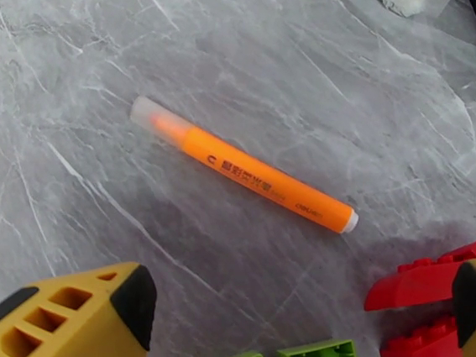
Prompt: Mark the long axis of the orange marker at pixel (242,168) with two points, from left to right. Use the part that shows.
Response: (132,104) and (356,226)

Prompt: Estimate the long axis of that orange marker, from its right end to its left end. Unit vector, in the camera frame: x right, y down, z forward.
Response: x=-0.88, y=-0.47, z=0.05

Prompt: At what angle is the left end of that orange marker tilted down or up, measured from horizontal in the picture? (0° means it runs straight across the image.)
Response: 29° up.

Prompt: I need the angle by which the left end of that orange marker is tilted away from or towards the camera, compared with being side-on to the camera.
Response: 4° away.

